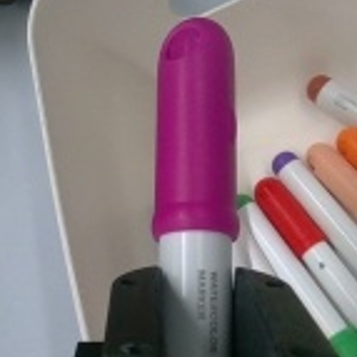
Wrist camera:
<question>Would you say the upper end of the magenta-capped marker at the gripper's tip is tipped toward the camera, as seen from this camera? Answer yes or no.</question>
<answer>no</answer>
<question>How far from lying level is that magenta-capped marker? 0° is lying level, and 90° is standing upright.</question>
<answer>0°</answer>
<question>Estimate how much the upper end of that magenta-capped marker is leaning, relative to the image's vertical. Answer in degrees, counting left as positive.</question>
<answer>-2</answer>
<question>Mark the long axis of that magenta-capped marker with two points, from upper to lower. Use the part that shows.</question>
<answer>(200,18) and (194,238)</answer>
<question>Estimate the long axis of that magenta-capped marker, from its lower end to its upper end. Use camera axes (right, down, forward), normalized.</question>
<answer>(0.03, -0.94, 0.35)</answer>
